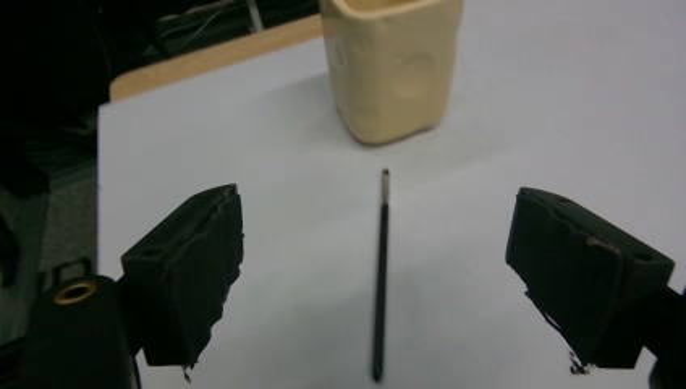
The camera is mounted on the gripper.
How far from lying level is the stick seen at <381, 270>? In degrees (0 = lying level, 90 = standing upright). 1°
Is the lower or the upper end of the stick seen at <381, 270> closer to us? The lower end
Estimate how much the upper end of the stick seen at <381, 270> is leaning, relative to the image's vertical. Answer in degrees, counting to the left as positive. -2
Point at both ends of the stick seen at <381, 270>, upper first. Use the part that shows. <386, 169> and <377, 383>
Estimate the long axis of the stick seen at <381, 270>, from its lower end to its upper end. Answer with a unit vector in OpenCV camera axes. x=0.10, y=-0.80, z=0.59
